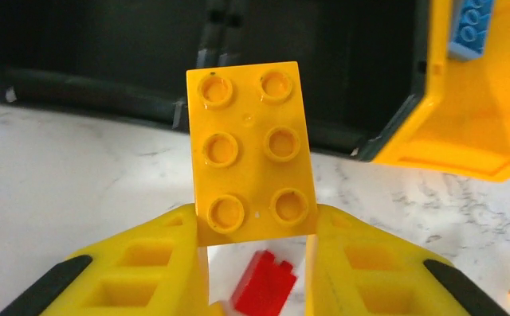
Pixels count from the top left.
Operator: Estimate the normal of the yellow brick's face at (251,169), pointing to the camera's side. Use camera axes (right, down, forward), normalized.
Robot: [0.02, -0.08, -1.00]
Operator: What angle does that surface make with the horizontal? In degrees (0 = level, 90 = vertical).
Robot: 13 deg
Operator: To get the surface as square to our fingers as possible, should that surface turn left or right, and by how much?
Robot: turn it left by 3 deg
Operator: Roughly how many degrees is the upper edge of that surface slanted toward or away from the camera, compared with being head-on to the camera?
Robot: away by 2 deg
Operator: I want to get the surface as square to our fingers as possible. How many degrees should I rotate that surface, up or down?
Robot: turn it down by 40 deg
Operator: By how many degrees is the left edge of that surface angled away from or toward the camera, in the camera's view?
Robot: toward by 1 deg
